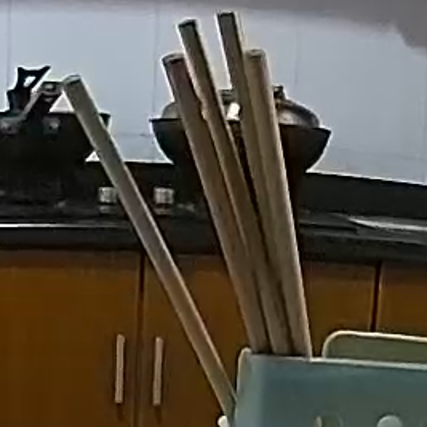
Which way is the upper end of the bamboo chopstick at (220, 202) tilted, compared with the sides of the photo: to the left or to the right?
Left.
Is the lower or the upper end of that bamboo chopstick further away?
Lower.
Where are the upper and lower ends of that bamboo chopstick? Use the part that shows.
(175, 54) and (261, 352)
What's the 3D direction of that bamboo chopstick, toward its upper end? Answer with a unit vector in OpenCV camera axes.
(-0.24, -0.88, -0.40)
